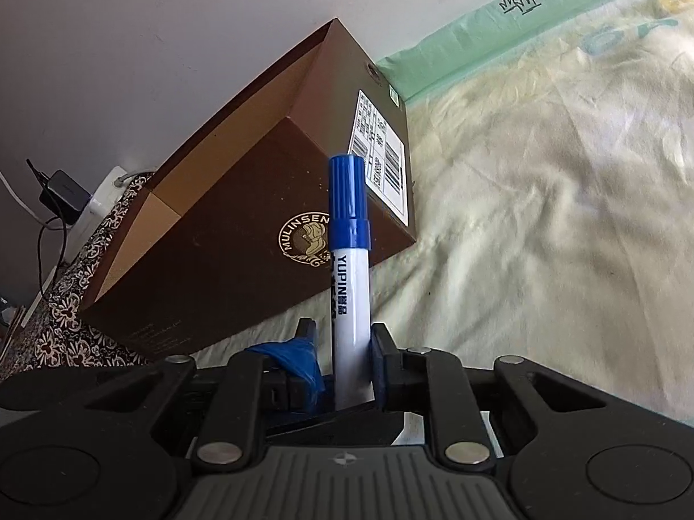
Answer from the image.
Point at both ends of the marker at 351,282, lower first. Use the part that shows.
353,410 and 349,154
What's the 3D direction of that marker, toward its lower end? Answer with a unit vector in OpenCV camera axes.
(0.02, 1.00, -0.09)
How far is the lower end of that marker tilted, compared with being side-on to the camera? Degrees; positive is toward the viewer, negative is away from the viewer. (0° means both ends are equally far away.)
2
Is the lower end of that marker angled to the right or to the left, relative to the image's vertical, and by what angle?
Right by 1°.
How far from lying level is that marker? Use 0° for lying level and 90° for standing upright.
30°.
